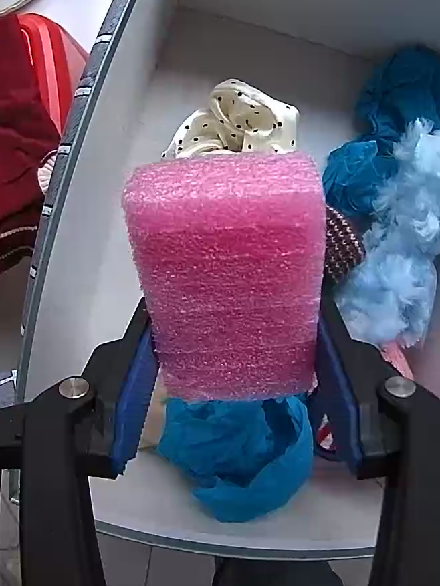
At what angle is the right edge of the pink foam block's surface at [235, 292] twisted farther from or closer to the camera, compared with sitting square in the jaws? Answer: 2 degrees farther.
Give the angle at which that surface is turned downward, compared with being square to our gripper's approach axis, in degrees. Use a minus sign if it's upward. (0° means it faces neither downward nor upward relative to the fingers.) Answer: 12
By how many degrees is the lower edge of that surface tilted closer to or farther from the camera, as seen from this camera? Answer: 39 degrees farther.
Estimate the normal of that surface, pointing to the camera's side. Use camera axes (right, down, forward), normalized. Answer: (0.01, 0.63, -0.77)
